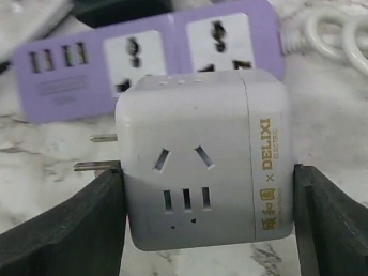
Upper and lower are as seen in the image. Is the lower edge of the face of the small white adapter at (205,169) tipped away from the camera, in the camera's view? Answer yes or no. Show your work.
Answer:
Normal (right, down, forward): x=-0.06, y=0.26, z=-0.97
Result: Yes.
